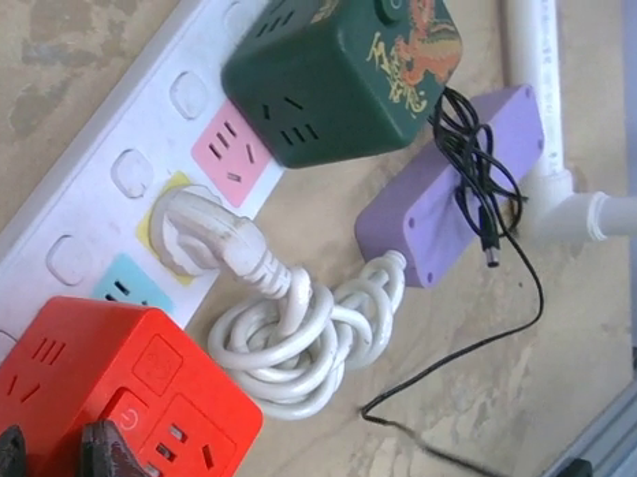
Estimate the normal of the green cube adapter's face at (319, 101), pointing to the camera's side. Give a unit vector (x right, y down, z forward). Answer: x=-0.40, y=0.73, z=-0.56
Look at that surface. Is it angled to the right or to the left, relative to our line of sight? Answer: To the left
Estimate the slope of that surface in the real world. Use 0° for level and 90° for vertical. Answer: 89°
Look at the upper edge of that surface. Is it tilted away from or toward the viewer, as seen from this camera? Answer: Toward the viewer
